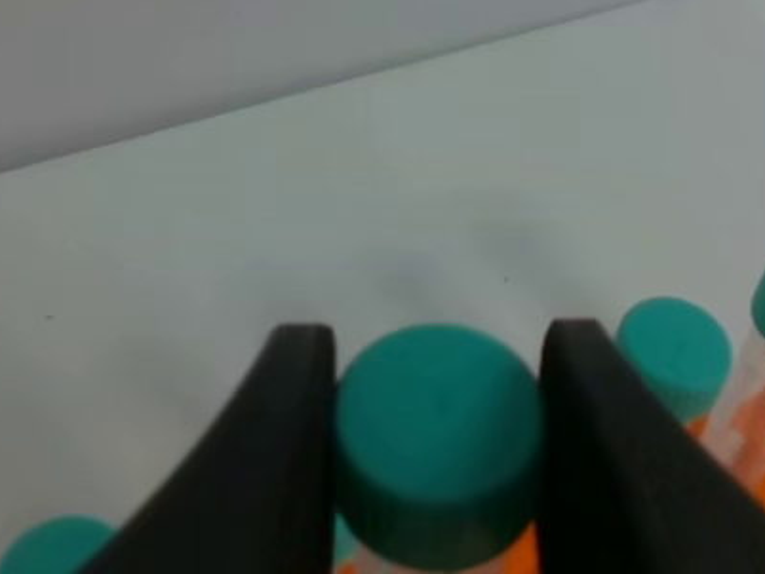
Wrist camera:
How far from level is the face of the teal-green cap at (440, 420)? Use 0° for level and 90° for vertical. 7°.
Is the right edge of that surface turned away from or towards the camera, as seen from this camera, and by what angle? Away from the camera by 3°.
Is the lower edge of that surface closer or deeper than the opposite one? Closer.
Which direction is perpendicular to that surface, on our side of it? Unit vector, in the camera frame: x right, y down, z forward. [0.01, -0.71, -0.70]
